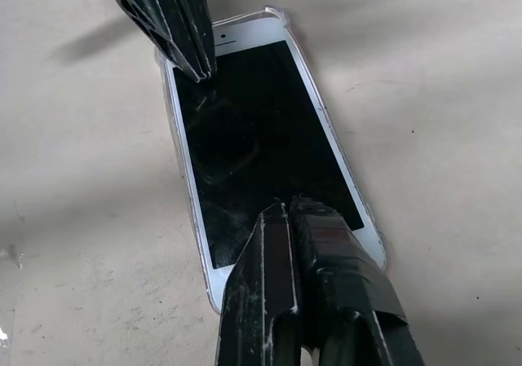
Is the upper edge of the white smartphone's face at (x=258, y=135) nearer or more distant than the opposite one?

More distant

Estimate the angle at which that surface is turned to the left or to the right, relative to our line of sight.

3 degrees left

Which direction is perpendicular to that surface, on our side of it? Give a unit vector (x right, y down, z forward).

[-0.03, -0.35, -0.94]

